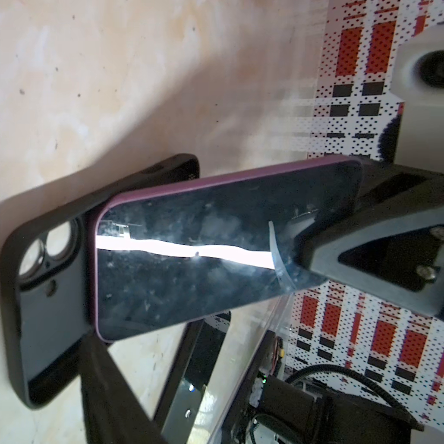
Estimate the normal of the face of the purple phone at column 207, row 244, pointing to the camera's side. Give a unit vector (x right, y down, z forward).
x=0.67, y=0.35, z=-0.65
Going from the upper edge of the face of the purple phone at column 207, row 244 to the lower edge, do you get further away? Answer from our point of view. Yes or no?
yes
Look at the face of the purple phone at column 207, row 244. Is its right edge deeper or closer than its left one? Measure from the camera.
deeper
